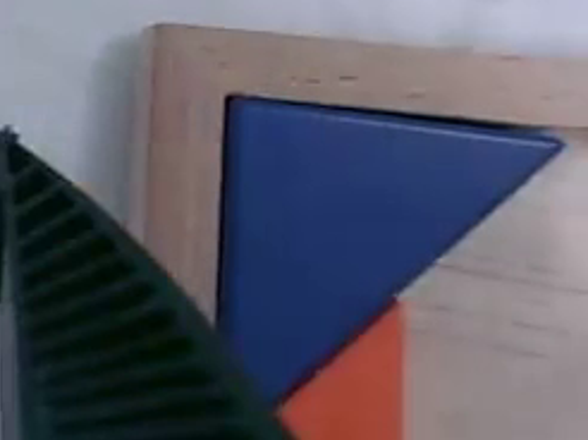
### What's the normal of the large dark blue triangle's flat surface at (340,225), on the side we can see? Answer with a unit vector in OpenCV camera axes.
x=0.41, y=0.06, z=-0.91

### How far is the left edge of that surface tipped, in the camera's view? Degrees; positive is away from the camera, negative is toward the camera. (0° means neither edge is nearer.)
-26

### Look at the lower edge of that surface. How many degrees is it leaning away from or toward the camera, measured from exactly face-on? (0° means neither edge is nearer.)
Away from the camera by 4°

